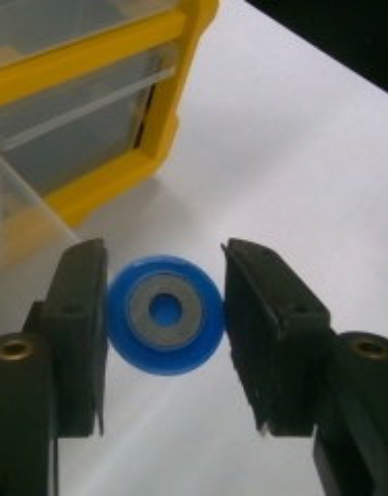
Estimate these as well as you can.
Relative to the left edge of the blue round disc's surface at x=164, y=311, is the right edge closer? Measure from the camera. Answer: no
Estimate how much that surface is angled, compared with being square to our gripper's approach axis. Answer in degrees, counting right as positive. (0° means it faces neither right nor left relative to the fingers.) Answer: 3
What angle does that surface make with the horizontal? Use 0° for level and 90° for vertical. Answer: 37 degrees
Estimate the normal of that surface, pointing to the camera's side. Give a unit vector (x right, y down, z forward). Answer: x=0.21, y=0.05, z=-0.98
